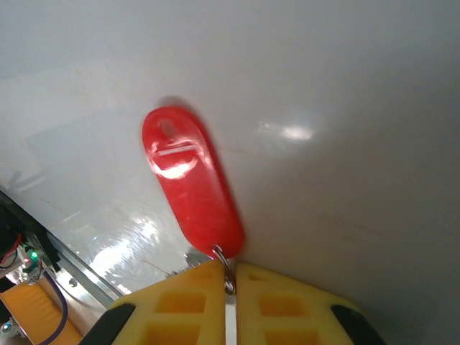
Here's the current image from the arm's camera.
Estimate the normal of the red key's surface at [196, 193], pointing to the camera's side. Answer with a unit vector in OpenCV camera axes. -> [-0.35, 0.47, -0.81]
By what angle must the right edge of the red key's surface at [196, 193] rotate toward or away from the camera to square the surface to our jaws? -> turn it 20° away from the camera
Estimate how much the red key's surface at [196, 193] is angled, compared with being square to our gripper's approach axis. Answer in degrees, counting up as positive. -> -3
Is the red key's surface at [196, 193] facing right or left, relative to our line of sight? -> left
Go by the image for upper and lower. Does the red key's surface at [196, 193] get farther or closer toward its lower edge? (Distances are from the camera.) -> farther
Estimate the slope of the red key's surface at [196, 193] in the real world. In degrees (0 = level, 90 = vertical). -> 17°
